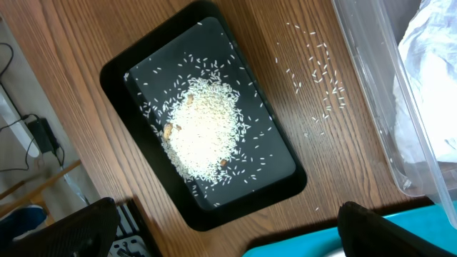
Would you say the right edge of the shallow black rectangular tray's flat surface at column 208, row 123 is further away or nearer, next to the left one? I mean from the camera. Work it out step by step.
Normal (right, down, forward): [-0.16, 0.23, -0.96]
Result: Nearer
